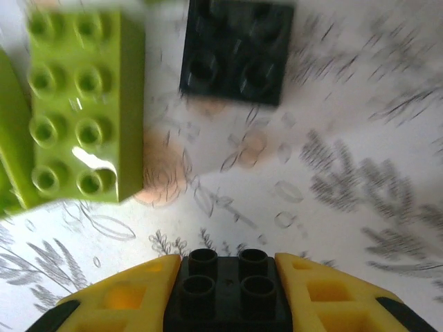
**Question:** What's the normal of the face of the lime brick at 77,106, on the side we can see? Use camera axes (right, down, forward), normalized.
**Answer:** (-0.09, 0.16, -0.98)

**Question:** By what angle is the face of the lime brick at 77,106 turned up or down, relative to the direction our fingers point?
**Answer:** 16 deg up

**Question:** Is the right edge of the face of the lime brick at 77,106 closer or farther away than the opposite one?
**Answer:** Closer

